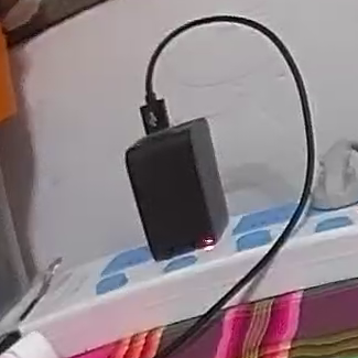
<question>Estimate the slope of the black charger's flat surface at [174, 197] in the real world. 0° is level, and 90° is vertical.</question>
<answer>90°</answer>
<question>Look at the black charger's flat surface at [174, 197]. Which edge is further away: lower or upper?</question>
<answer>the lower edge</answer>
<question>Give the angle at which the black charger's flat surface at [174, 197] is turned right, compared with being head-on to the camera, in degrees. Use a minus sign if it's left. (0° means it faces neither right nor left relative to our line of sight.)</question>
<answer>-11</answer>
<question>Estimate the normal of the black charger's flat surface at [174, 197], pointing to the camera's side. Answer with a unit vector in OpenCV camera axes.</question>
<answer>(-0.18, 0.25, -0.95)</answer>
